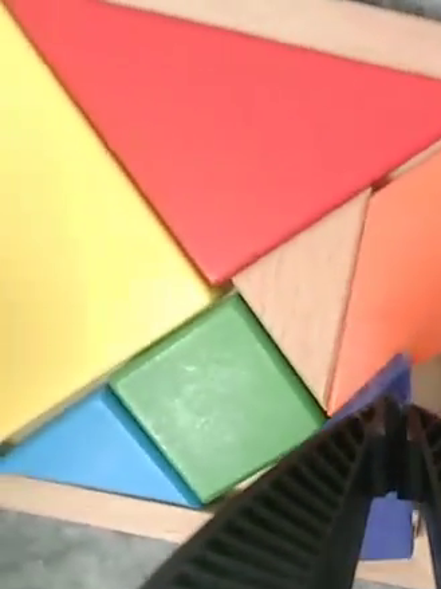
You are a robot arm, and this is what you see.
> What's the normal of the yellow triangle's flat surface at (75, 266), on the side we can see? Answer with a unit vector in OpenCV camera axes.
(-0.36, 0.21, -0.91)
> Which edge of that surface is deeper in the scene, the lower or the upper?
lower
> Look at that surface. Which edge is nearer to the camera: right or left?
right
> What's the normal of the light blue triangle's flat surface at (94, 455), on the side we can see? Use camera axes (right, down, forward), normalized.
(-0.38, 0.22, -0.90)
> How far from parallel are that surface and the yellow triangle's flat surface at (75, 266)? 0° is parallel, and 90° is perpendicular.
1°
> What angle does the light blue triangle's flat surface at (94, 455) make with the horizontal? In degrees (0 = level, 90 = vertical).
3°
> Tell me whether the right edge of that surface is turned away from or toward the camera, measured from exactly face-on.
toward
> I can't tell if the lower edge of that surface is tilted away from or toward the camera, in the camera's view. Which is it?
away
